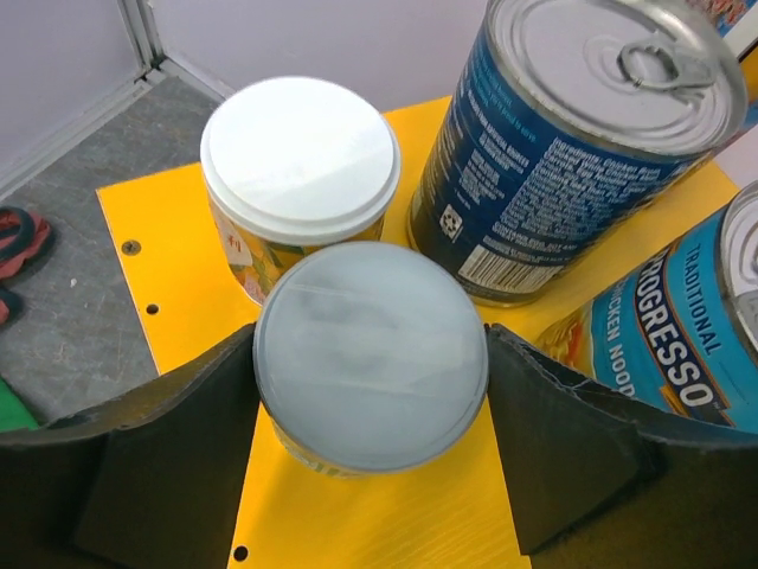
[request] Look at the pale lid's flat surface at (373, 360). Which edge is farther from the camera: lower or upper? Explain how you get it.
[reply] Normal (right, down, forward): x=0.12, y=-0.40, z=-0.91
Result: the upper edge
